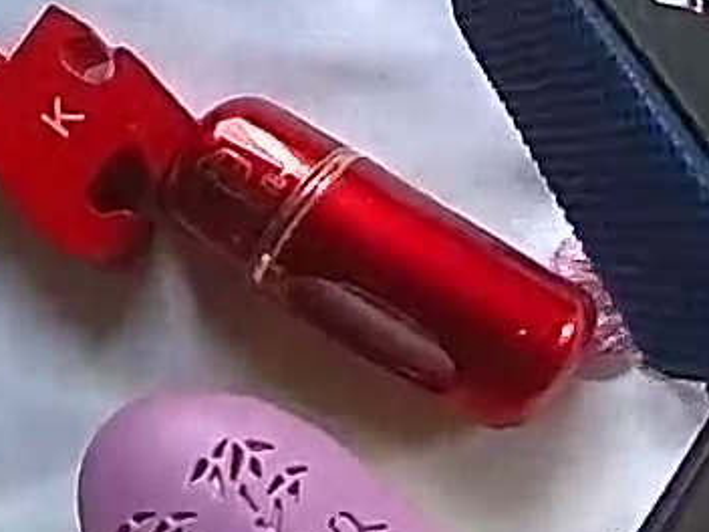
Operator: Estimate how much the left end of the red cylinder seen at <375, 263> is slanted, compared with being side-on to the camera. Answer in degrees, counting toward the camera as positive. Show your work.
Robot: Ends: left <187, 136>; right <566, 380>
Axis, right to left (right, down, forward): (-0.81, -0.58, 0.14)
Result: -8
